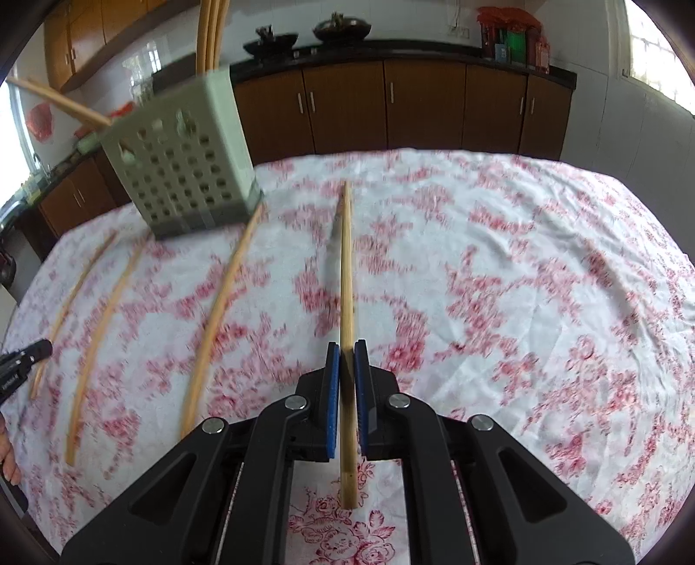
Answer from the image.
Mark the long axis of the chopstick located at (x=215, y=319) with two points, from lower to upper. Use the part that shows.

(x=184, y=439) and (x=262, y=202)

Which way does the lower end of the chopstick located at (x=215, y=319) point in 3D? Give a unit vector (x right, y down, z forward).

(-0.02, 0.75, -0.66)

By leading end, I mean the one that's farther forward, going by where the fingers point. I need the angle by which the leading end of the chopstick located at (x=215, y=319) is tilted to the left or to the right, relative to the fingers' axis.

Right by 1°

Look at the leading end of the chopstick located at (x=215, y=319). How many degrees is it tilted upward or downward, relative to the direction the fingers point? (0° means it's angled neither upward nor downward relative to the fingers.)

Up by 34°

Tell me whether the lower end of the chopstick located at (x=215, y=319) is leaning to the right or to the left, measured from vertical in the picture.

Left

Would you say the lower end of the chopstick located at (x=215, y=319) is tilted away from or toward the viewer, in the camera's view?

Toward

